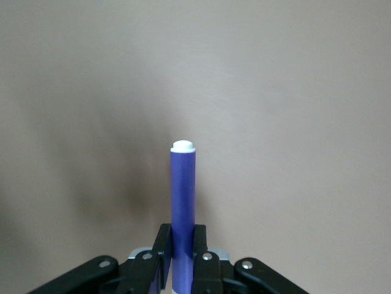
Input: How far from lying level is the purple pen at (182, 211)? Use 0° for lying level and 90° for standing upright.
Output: 1°
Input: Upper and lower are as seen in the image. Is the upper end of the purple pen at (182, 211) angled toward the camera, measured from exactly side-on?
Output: Yes
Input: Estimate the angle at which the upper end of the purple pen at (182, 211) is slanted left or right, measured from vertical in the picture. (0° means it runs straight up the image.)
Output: 0°
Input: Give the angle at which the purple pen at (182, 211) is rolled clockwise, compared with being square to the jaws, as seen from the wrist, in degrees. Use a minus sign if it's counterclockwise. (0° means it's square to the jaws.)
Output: 2
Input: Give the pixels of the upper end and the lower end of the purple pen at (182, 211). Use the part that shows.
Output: (182, 140) and (182, 293)
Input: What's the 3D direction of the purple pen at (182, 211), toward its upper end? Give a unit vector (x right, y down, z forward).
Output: x=0.01, y=-0.99, z=-0.10
